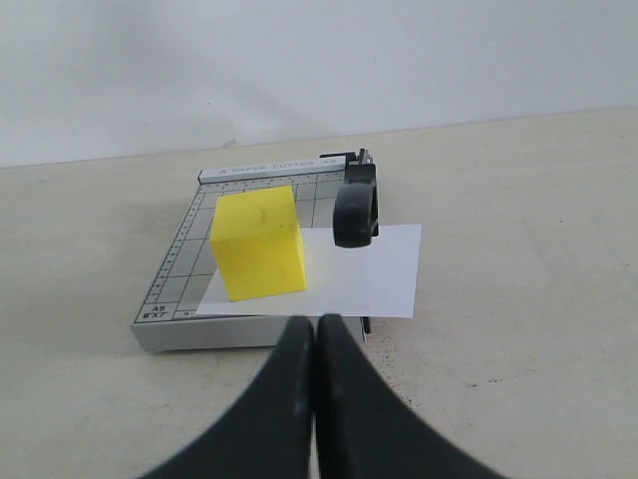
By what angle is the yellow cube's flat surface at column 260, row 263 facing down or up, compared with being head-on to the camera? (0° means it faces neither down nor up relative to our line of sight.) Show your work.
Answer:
Normal (right, down, forward): [0.08, 0.60, -0.80]
Result: 40 degrees down.
